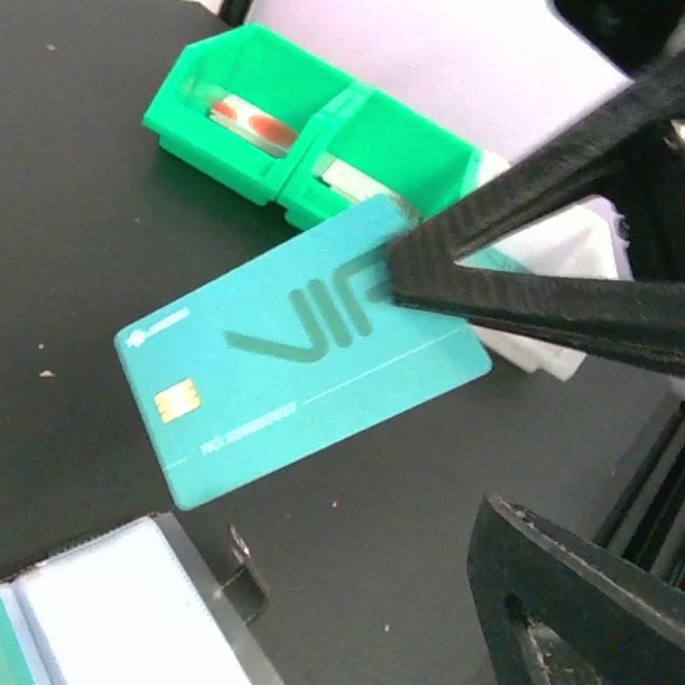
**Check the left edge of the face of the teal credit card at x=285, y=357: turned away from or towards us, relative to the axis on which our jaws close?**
away

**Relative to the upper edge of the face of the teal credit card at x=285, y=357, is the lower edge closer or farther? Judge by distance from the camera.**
closer

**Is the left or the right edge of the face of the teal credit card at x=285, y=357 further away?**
left

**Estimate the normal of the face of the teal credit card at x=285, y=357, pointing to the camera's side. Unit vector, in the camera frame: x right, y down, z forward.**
[-0.11, -0.25, -0.96]

